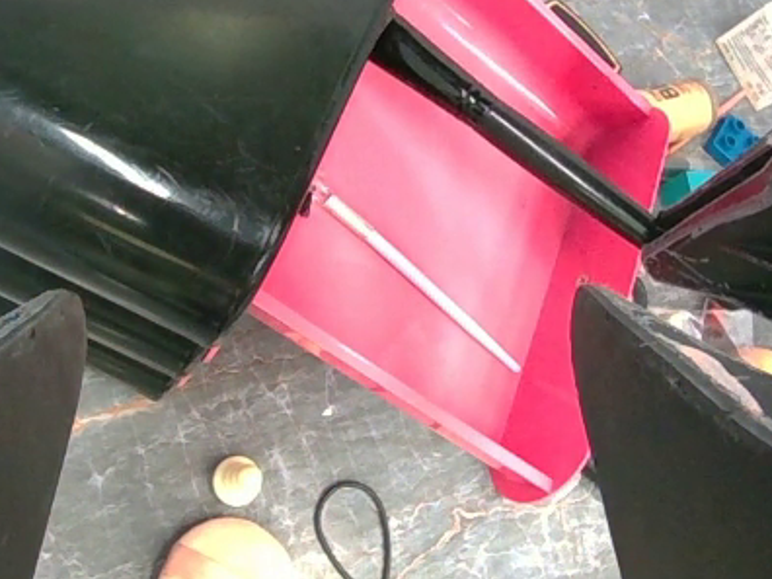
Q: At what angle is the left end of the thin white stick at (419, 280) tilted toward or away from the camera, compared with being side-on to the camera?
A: 27° toward
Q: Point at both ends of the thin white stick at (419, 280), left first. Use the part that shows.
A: (322, 192) and (519, 371)
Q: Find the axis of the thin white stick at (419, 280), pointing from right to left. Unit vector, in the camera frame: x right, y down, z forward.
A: x=-0.68, y=-0.60, z=-0.43
